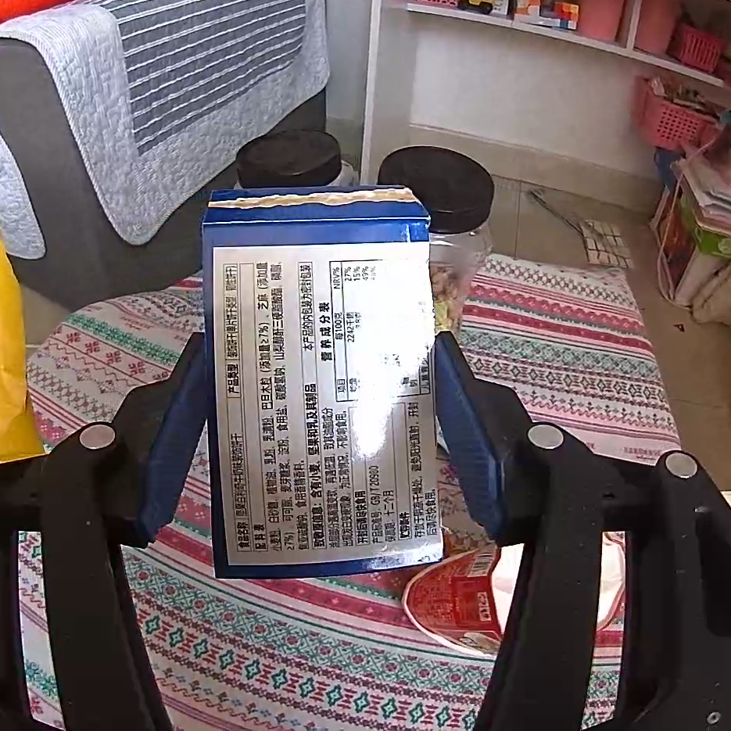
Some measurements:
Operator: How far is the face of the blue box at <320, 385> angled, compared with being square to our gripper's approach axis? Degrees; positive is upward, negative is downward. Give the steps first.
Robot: Normal (right, down, forward): x=0.19, y=0.01, z=-0.98
Fingers: x=-0.08, y=-0.52, z=0.85
Result: 31
